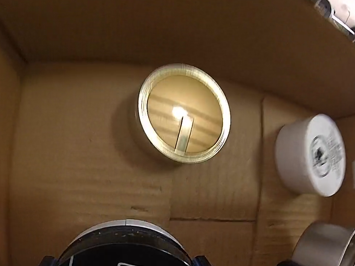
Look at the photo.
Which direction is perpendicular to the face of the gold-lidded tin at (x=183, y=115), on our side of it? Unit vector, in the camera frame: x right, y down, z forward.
x=0.39, y=-0.18, z=-0.90

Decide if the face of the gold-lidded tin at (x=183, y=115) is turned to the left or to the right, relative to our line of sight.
to the right

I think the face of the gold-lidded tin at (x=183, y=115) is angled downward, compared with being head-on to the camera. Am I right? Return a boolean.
false

